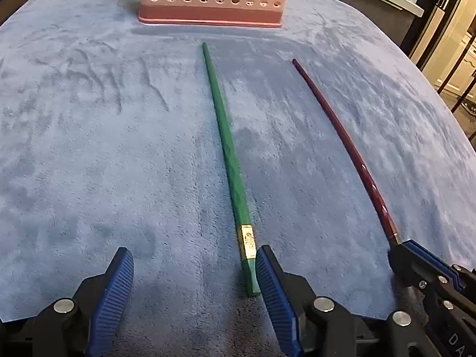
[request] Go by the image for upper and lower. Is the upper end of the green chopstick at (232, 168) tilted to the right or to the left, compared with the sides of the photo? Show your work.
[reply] Ends: upper (204, 42); lower (255, 296)
Result: to the left
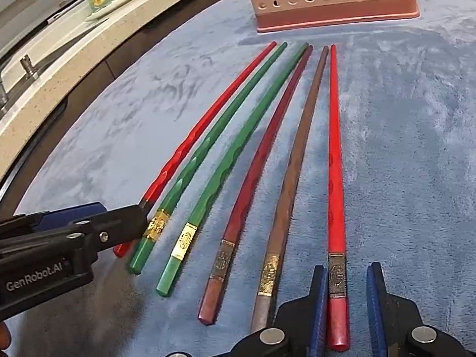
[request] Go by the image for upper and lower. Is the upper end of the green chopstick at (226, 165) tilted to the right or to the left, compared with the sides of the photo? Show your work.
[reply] Ends: upper (307, 43); lower (160, 295)
Result: to the right
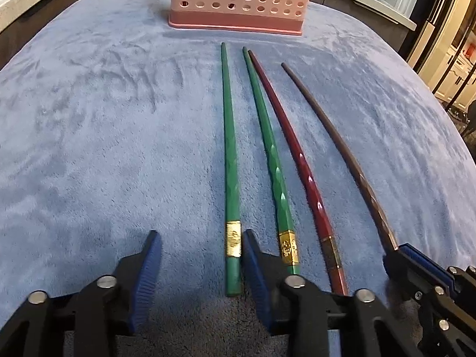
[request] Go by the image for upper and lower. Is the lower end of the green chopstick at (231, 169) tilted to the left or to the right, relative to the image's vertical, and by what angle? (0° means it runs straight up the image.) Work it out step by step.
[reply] Ends: lower (233, 296); upper (223, 42)
Result: 2 deg to the right
